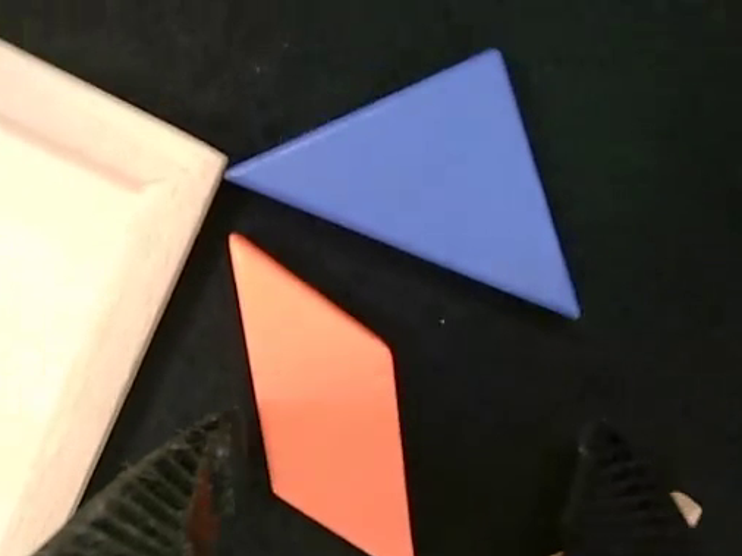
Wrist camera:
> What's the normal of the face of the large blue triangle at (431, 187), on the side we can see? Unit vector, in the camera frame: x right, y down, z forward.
x=0.13, y=0.23, z=-0.96
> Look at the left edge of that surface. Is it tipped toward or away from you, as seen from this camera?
Toward me
